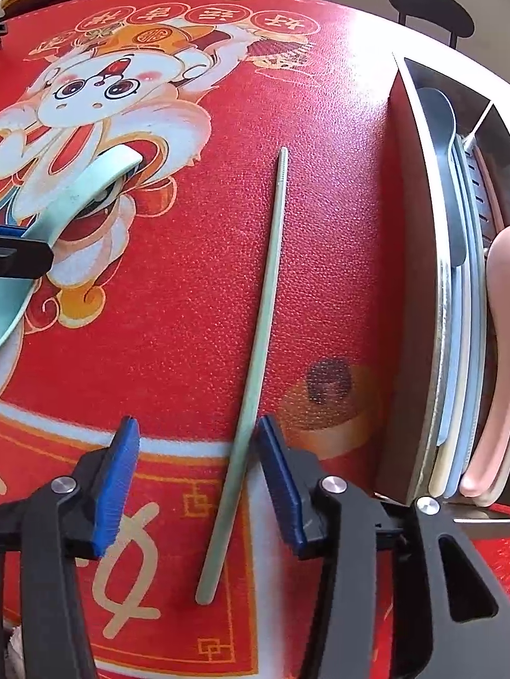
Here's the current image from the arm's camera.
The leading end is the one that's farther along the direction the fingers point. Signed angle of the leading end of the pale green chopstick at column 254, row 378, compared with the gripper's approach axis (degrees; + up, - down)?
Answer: 63
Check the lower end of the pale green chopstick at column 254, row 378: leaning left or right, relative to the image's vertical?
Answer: left
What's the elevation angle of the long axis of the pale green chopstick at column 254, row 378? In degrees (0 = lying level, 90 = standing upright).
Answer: 1°
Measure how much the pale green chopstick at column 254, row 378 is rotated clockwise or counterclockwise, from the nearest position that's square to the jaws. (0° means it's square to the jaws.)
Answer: clockwise by 13°
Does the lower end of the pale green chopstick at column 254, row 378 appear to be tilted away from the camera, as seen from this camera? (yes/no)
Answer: no
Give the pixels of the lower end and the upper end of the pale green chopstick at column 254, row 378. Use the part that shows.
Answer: column 201, row 604 and column 284, row 147
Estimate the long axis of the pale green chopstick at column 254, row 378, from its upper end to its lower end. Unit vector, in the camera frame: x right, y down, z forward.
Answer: (-0.16, 0.96, -0.23)
